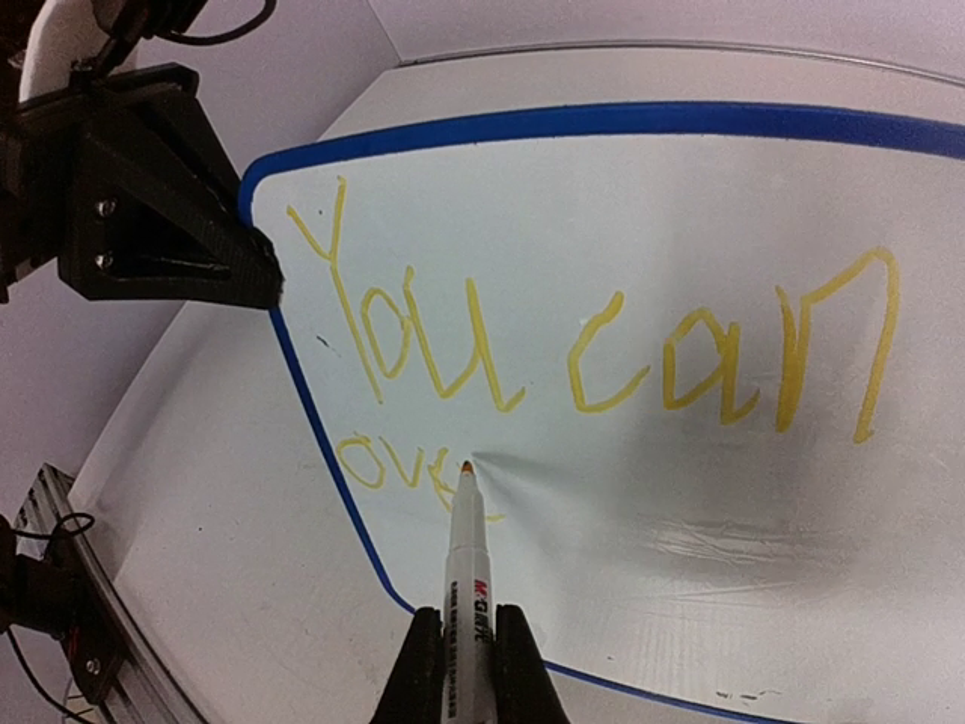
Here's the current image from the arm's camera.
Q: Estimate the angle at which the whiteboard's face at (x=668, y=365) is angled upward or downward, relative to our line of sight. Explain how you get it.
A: Normal (right, down, forward): (-0.46, 0.50, -0.74)
Result: Down by 31°.
